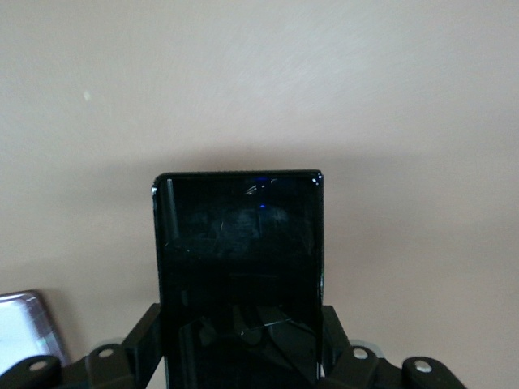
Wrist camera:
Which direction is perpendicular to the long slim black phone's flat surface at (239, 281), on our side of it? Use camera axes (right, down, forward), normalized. (-0.04, 0.11, -0.99)
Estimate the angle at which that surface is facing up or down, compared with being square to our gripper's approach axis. 2° down
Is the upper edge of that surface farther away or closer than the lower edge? closer
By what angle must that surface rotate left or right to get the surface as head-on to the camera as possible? turn it 6° right
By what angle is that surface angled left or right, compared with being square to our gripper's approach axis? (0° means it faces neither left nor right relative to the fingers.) 2° left
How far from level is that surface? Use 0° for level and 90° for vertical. 8°
